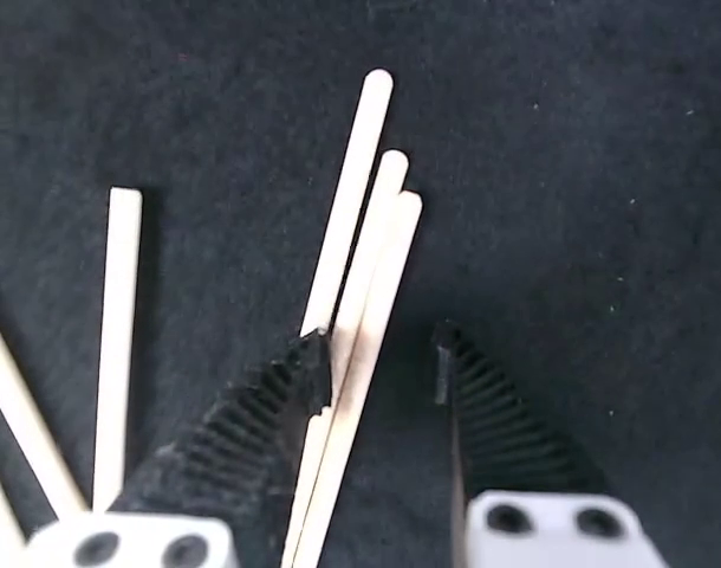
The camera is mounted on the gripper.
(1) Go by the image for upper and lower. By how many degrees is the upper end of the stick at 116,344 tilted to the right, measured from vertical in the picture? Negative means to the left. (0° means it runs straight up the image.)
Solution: 3
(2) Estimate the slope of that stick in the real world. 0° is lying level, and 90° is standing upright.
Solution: 0°.
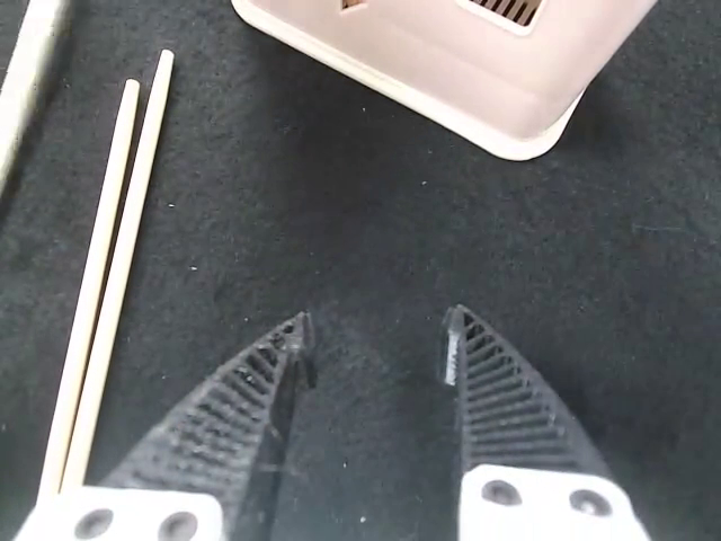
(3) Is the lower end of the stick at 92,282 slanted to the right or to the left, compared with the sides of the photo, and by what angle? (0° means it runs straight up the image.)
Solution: To the left by 12°.
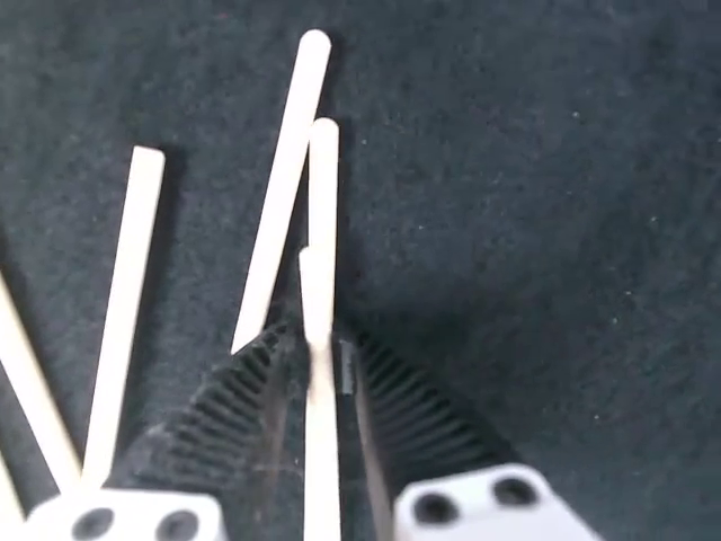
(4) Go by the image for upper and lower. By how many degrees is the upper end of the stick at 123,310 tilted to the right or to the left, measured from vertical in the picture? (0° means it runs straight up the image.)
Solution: To the right by 10°.
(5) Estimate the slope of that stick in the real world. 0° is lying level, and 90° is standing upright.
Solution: 1°.
